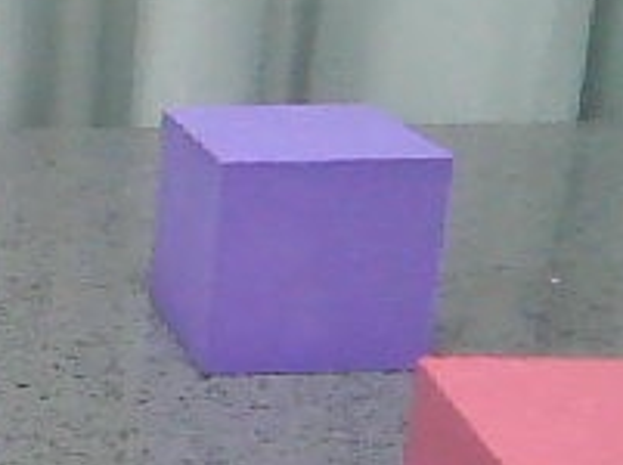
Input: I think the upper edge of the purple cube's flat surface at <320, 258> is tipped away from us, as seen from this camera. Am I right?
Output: No.
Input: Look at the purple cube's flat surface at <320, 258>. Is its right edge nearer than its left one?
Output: No.
